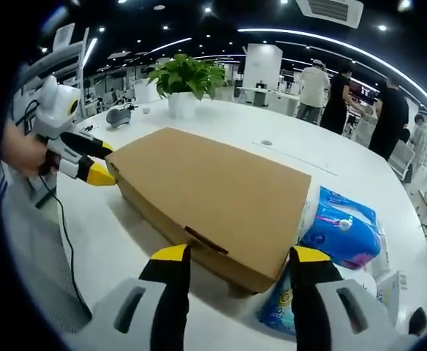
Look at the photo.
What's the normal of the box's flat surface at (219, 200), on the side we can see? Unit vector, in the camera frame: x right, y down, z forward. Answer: x=-0.01, y=-0.80, z=-0.60
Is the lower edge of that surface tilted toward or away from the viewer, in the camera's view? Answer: Toward
